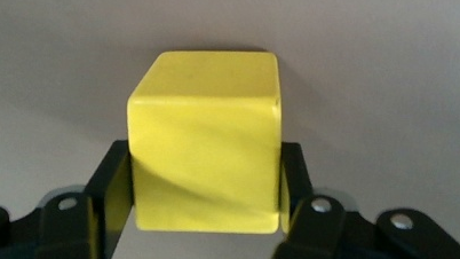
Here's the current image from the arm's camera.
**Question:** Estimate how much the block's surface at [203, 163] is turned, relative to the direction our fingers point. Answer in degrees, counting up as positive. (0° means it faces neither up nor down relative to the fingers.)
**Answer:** -4

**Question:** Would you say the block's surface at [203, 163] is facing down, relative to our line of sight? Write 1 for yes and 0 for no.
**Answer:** 1

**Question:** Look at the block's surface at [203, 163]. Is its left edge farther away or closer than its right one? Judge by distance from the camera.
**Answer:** Farther away

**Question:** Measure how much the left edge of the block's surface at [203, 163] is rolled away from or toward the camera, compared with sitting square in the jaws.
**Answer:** Away by 4°

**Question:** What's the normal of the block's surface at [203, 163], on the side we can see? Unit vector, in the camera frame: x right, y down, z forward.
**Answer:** [-0.08, 0.45, -0.89]

